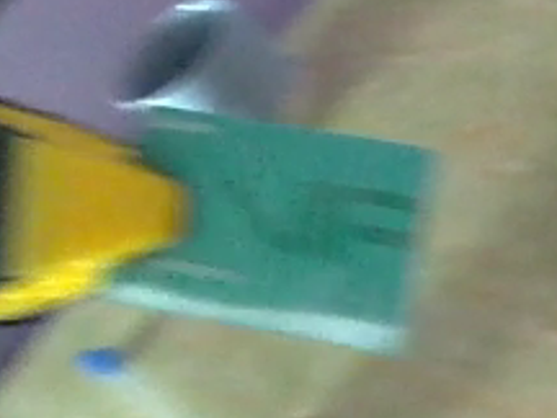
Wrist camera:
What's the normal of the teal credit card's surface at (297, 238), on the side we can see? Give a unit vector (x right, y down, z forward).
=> x=-0.47, y=-0.09, z=-0.88
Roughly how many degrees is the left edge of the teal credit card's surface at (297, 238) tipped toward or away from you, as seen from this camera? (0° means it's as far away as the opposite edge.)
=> 27° away from me
